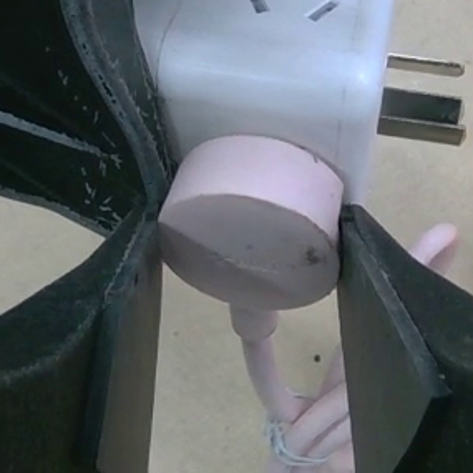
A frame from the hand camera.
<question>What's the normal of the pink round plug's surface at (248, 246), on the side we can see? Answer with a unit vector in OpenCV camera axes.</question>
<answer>x=-0.19, y=0.72, z=-0.67</answer>
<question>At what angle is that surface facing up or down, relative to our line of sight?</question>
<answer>down by 48°</answer>
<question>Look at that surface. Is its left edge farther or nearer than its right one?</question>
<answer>farther</answer>
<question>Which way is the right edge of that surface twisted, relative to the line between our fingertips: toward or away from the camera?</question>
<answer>toward the camera</answer>
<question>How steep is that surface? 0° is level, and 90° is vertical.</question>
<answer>60°</answer>
